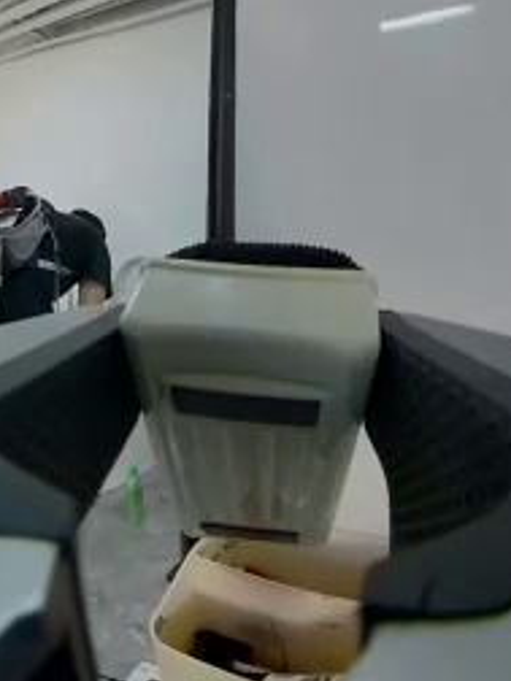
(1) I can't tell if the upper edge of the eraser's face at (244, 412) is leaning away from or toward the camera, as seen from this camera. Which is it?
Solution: toward the camera
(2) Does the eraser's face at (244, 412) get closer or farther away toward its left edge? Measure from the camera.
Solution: farther away
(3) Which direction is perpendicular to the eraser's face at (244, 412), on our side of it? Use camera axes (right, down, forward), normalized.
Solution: (-0.12, 0.73, -0.68)
